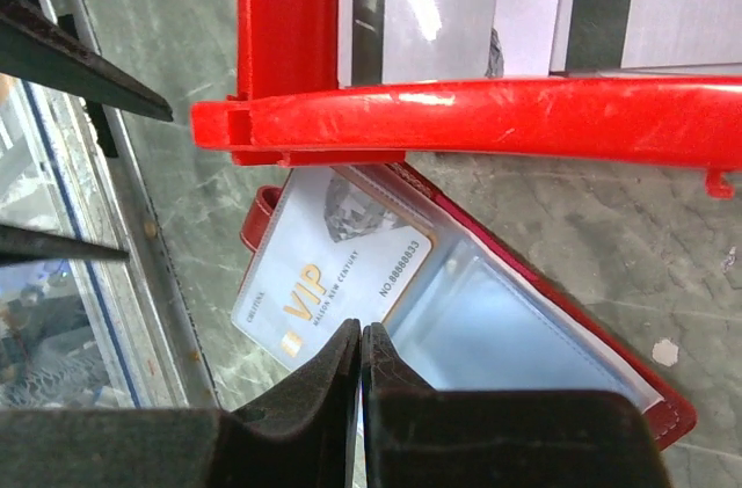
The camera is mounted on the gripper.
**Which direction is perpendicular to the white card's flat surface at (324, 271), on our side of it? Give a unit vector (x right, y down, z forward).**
(-0.46, 0.22, -0.86)

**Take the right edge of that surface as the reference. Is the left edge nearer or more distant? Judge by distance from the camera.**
more distant

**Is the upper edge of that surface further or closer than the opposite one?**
closer

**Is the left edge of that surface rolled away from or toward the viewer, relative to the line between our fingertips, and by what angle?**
away by 26 deg

